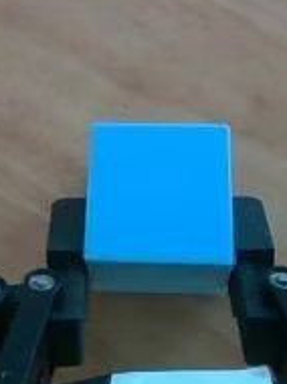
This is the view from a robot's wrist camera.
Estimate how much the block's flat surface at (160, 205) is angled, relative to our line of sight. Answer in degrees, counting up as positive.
18
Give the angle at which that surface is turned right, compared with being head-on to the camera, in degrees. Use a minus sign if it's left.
-2
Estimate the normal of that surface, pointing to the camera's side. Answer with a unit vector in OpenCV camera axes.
(-0.05, -0.33, -0.94)
